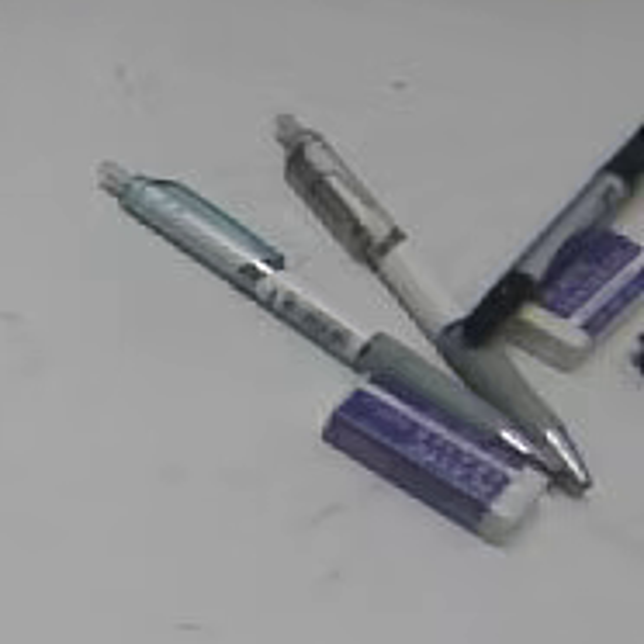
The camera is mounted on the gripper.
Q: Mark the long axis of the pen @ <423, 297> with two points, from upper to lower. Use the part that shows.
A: <270, 121> and <587, 487>
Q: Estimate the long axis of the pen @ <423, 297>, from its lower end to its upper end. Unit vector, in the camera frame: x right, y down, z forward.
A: (-0.50, -0.70, 0.51)
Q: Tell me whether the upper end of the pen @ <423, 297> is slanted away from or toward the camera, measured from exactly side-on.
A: away
